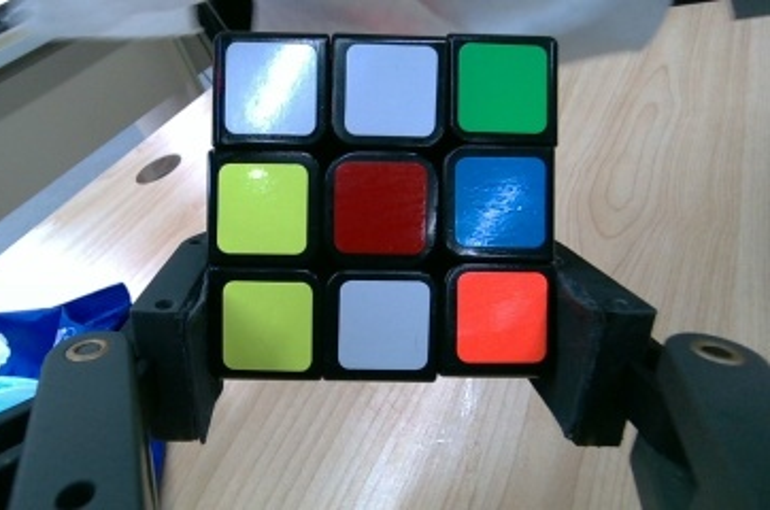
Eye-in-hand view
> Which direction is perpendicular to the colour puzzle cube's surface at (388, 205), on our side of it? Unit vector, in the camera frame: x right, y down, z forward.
x=0.14, y=0.06, z=-0.99
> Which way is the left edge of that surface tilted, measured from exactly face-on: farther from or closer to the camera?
closer
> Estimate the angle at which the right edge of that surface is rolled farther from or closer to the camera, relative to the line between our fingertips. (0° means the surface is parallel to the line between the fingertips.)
0°
